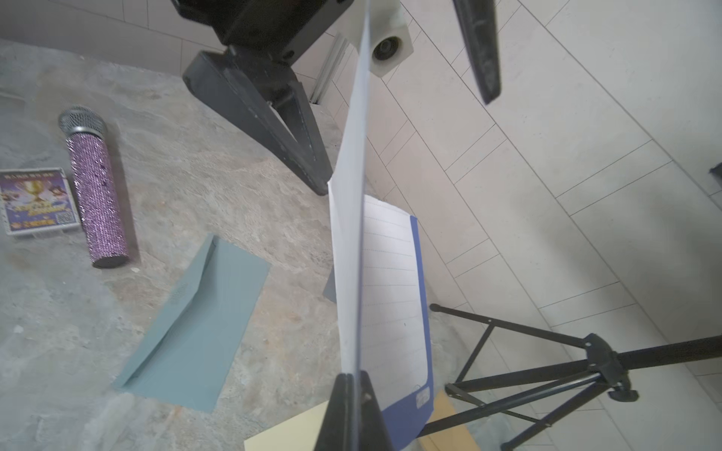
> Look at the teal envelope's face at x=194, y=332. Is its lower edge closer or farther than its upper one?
closer
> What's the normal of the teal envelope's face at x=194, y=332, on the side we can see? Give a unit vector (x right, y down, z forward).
[0.54, -0.55, -0.64]
